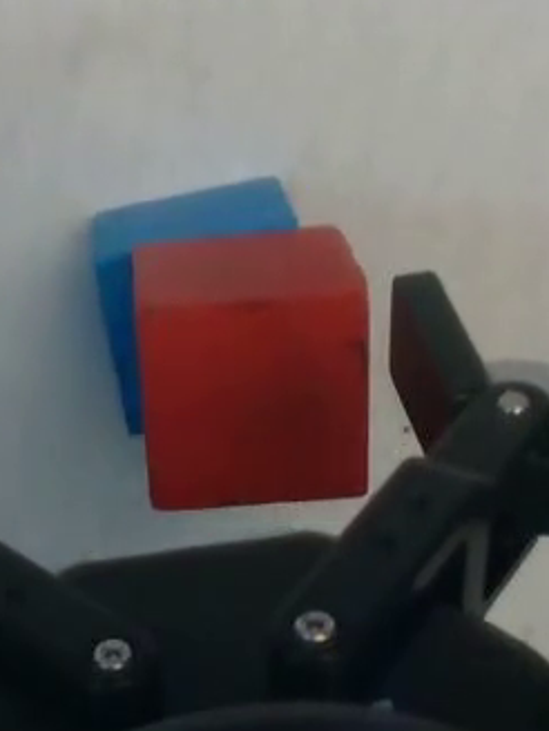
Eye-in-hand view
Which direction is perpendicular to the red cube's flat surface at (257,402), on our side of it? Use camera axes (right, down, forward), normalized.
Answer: x=0.09, y=0.30, z=-0.95
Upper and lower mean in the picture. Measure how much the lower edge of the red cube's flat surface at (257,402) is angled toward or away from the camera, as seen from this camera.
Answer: 19° away from the camera
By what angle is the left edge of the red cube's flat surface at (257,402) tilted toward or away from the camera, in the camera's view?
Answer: 5° toward the camera
